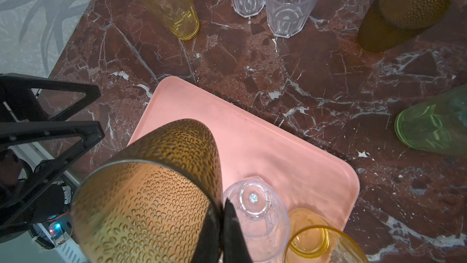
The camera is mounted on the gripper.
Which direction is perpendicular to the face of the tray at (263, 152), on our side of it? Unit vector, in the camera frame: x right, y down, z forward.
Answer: (-0.15, -0.07, -0.99)
